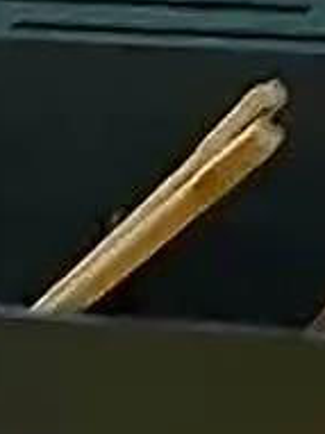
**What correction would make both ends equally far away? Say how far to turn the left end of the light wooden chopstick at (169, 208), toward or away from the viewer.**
Turn it toward the viewer by 40°

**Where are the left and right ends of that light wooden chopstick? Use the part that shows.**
(44, 320) and (292, 95)

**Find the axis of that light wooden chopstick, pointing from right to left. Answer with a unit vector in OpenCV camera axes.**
[-0.57, 0.51, 0.64]

